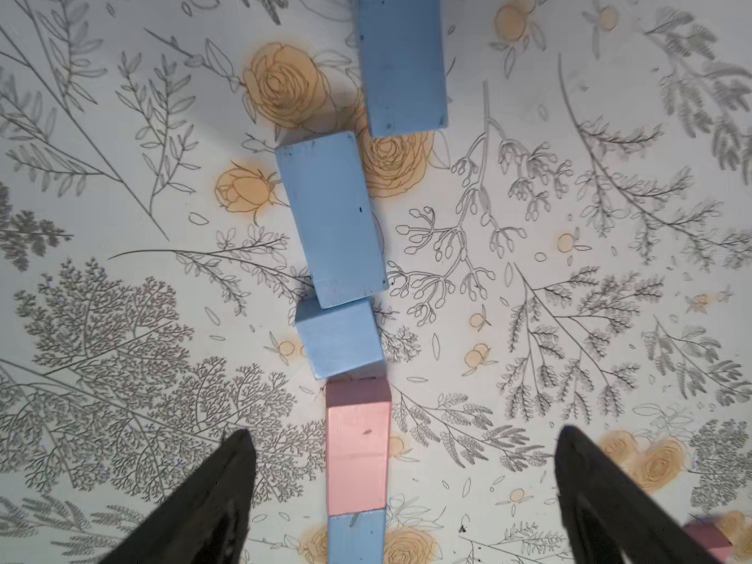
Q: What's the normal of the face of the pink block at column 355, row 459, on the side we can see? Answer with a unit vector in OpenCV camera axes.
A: (0.11, 0.39, -0.91)
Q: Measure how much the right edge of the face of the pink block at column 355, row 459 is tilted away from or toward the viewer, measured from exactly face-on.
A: Away by 6°.
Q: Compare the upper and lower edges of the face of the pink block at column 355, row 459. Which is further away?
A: Lower.
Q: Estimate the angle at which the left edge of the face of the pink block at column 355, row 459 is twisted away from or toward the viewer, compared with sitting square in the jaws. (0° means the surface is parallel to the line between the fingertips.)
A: Toward by 10°.
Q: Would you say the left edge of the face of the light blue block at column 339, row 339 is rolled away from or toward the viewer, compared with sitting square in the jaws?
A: Toward.
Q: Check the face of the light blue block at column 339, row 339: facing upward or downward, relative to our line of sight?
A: Down.
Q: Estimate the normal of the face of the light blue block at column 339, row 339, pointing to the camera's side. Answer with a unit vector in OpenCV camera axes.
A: (0.13, 0.40, -0.91)
